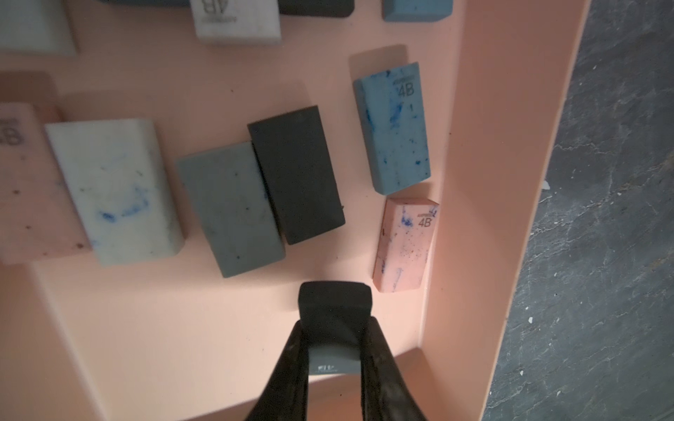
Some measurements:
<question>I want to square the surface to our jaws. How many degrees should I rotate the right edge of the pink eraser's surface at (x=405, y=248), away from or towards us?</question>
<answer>turn it towards us by 14 degrees</answer>
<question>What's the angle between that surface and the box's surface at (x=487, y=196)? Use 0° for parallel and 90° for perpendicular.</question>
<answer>80 degrees</answer>
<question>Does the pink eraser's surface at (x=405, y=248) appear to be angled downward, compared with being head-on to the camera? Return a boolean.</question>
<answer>true</answer>
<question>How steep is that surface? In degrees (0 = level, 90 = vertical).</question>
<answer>2 degrees</answer>
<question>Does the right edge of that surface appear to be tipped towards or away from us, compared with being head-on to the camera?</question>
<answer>away from us</answer>
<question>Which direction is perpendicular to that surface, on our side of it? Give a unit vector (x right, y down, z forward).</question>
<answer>x=0.25, y=0.38, z=-0.89</answer>
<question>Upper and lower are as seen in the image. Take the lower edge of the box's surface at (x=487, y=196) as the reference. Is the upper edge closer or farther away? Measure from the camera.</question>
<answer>closer</answer>
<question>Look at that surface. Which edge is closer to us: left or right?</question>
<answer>the right edge</answer>
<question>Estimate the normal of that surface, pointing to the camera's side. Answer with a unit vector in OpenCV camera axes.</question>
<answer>x=-0.91, y=0.15, z=-0.38</answer>
